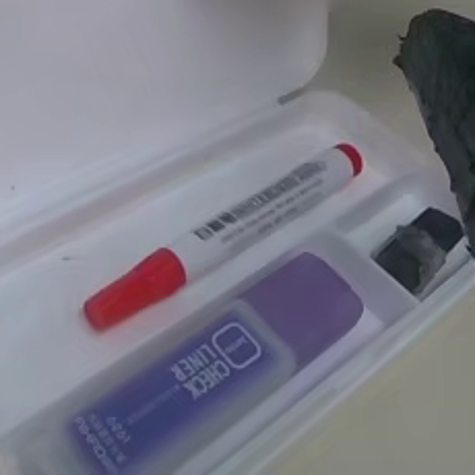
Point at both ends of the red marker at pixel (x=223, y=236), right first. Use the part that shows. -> (x=358, y=152) and (x=87, y=319)
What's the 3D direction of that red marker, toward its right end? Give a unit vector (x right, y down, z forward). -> x=0.64, y=-0.41, z=0.65
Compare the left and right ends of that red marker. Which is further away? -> right
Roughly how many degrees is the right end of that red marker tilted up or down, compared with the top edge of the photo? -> 32 deg up
